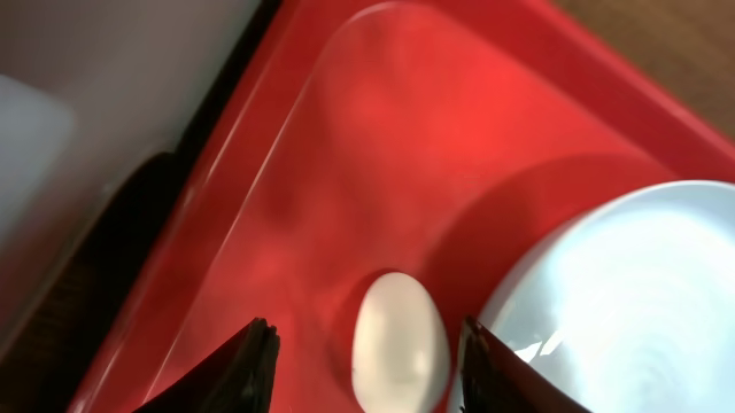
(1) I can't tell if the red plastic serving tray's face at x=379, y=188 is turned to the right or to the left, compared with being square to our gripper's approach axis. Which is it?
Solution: To the right.
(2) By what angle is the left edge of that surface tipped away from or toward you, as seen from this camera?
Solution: Toward me by 16 degrees.
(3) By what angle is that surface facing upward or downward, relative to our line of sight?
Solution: 0 degrees.
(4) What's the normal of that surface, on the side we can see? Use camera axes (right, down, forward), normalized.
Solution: (0.24, 0.04, -0.97)
